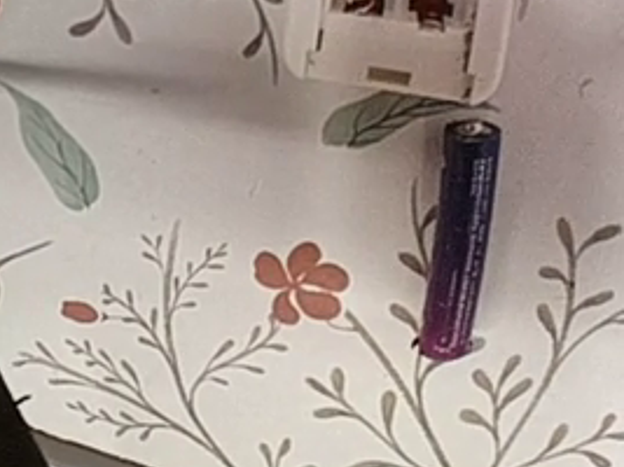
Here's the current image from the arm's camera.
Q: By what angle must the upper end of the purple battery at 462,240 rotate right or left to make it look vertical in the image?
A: turn it left by 7 degrees
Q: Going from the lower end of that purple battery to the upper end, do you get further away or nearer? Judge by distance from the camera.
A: nearer
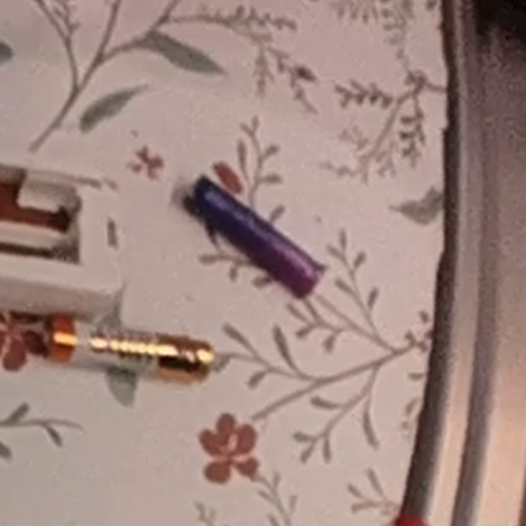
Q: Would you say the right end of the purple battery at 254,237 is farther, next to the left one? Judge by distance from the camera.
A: yep
